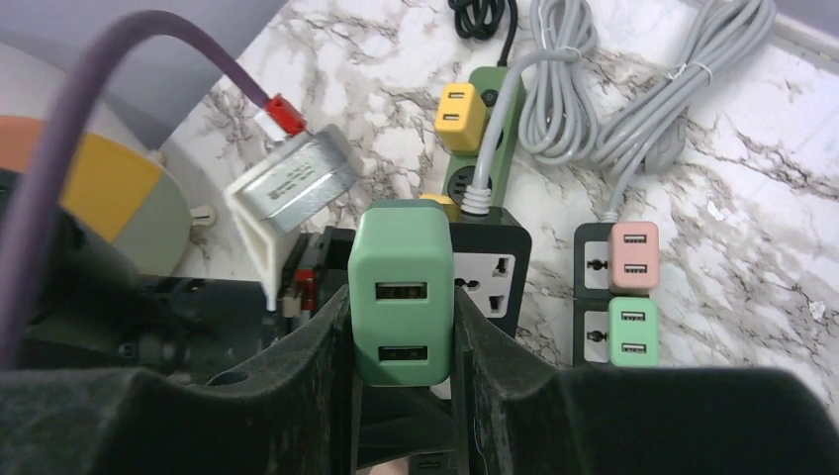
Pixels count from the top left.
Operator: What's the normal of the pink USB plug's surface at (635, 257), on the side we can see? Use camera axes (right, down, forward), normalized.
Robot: [-0.38, -0.21, -0.90]
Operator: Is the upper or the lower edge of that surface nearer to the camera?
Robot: Lower.
